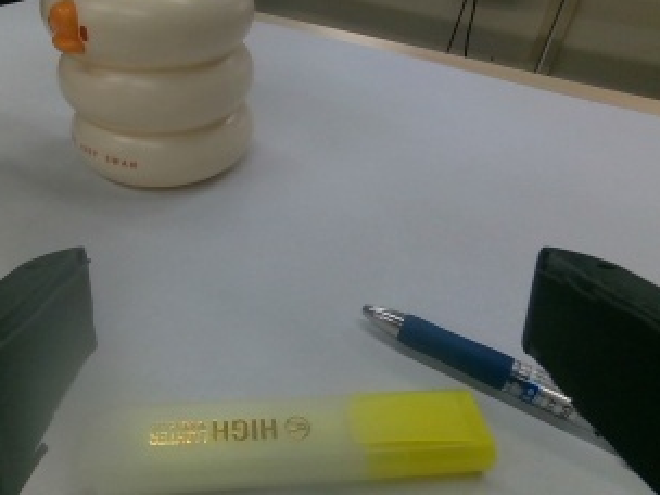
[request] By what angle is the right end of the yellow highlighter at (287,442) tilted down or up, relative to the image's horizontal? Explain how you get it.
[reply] Ends: right (492,429); left (86,453)
Result: 3° up
